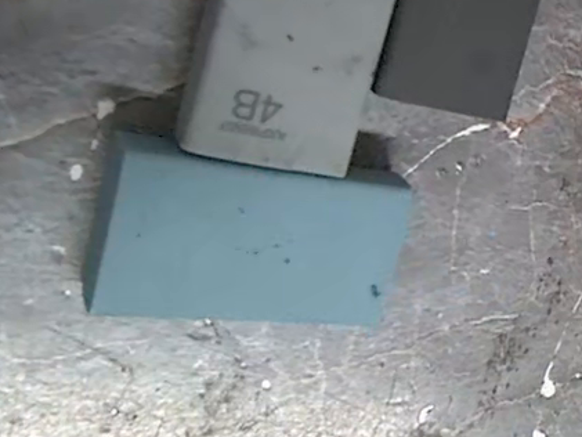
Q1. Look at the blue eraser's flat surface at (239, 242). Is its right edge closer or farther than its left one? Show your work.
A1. Normal (right, down, forward): (0.27, 0.36, -0.89)
Result: Farther.

